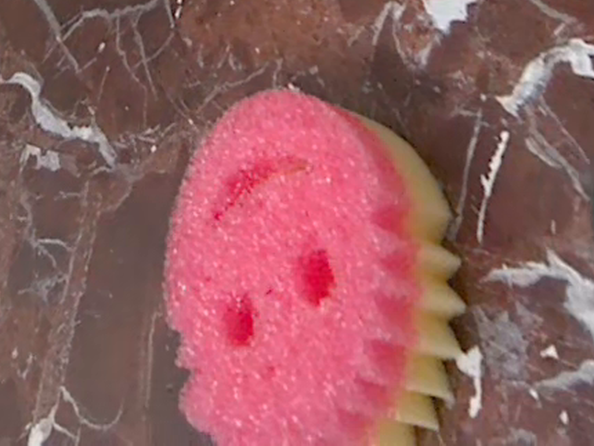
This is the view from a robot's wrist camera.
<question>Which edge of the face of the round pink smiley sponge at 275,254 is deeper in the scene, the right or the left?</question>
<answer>left</answer>
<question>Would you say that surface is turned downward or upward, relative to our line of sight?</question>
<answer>up</answer>
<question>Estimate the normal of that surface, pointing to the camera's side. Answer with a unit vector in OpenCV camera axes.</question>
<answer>(-0.66, -0.14, -0.74)</answer>
